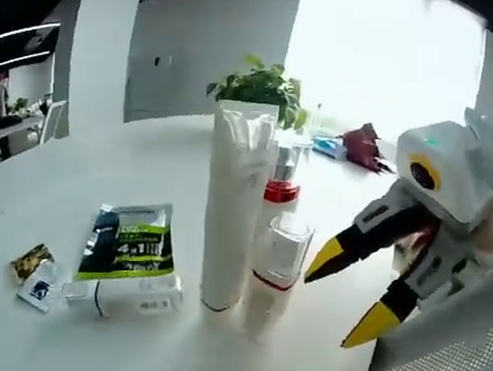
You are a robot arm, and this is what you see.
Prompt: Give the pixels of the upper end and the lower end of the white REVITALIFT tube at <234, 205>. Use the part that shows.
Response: <252, 101> and <219, 311>

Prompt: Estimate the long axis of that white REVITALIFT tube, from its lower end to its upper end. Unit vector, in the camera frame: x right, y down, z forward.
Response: x=0.16, y=-0.92, z=-0.35

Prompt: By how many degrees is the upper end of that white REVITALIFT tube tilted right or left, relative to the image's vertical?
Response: 9° right.

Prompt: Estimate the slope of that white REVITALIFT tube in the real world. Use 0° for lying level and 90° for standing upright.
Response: 88°.

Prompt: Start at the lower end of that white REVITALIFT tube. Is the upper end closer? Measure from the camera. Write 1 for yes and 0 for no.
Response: 1

